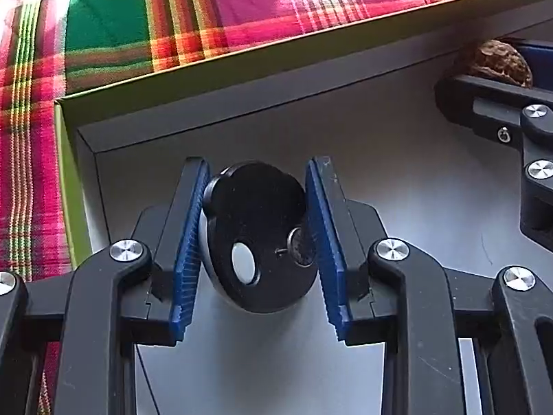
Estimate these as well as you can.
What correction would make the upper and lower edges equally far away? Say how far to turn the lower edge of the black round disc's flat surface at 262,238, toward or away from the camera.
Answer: turn it away from the camera by 1°
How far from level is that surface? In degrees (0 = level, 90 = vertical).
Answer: 37°
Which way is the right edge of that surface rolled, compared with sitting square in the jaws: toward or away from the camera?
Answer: away from the camera
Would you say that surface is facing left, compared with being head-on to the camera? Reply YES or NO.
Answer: NO
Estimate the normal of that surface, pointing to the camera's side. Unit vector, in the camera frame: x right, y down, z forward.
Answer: x=0.63, y=-0.08, z=-0.77
